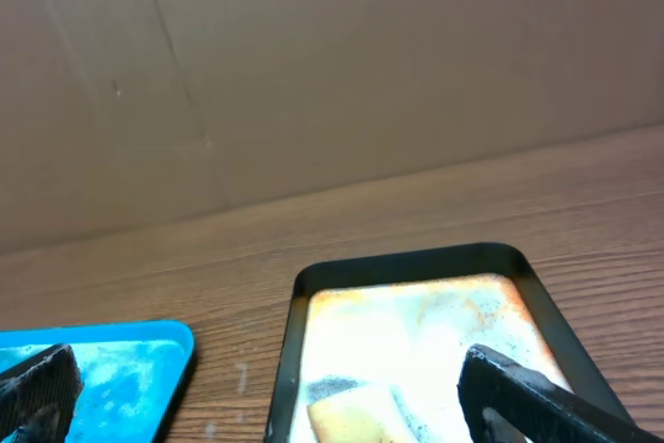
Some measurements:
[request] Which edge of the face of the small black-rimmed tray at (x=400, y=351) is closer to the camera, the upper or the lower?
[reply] the lower edge
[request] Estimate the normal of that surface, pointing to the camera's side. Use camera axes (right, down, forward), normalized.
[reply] x=-0.19, y=-0.86, z=-0.47
